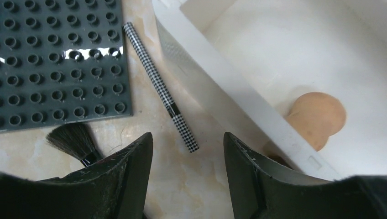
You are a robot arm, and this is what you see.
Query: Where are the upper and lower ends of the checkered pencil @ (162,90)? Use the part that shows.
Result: (125,23) and (195,150)
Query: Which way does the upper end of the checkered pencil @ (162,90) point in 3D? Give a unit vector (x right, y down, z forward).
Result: x=-0.48, y=-0.88, z=0.00
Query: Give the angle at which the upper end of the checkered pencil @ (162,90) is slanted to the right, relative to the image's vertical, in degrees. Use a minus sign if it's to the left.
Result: -29
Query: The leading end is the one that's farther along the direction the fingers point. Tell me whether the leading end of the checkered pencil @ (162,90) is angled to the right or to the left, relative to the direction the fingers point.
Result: Left.
